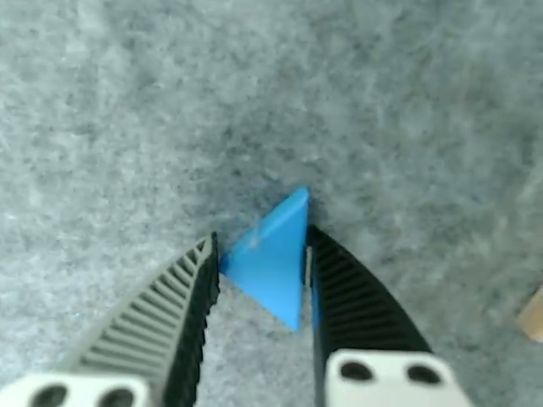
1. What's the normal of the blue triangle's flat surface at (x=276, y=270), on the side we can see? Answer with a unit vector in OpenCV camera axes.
[0.04, 0.44, -0.90]
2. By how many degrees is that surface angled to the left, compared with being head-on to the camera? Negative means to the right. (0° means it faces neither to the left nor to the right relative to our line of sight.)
-3
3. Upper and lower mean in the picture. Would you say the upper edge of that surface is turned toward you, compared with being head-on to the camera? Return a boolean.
true
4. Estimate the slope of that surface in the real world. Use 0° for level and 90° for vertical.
2 degrees
